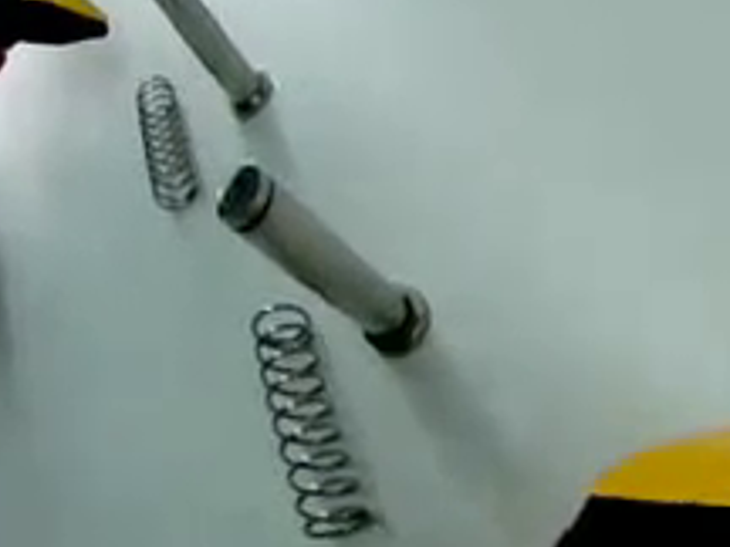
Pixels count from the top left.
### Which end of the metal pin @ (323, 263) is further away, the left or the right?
Right.

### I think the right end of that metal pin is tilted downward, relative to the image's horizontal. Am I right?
Yes.

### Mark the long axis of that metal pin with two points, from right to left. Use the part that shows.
(422, 340) and (230, 179)

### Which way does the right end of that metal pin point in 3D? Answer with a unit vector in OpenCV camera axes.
x=0.50, y=0.39, z=0.77

